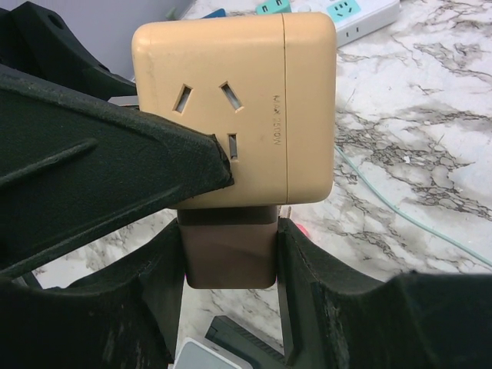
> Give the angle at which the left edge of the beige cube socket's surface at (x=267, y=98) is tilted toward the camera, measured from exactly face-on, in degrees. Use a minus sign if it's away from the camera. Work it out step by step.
Normal (right, down, forward): x=0.00, y=0.30, z=-0.96
Result: 4
